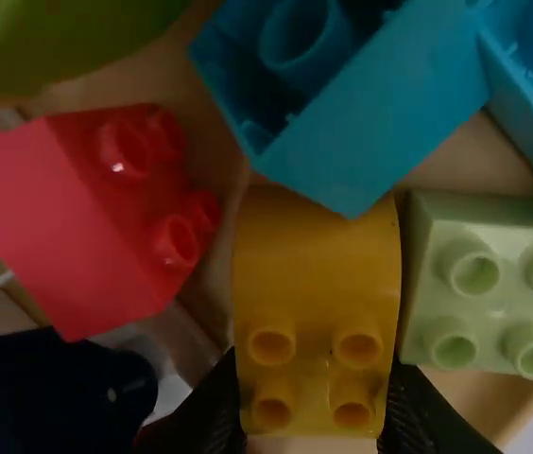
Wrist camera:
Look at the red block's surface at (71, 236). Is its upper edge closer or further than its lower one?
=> Closer.
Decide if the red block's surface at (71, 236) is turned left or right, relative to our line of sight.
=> Left.
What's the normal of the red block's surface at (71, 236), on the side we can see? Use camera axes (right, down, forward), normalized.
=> [-0.15, 0.34, -0.93]
